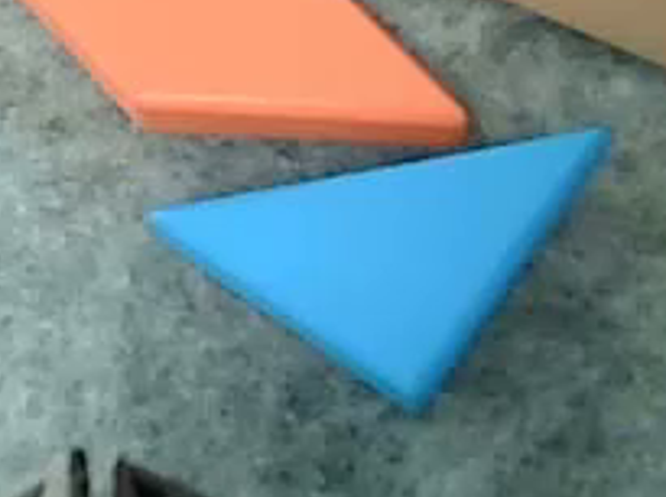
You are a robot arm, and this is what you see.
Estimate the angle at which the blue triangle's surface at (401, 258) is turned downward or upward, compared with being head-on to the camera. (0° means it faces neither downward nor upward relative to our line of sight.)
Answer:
16° up
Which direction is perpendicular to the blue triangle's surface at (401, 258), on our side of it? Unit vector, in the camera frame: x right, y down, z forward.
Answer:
(-0.02, -0.28, -0.96)
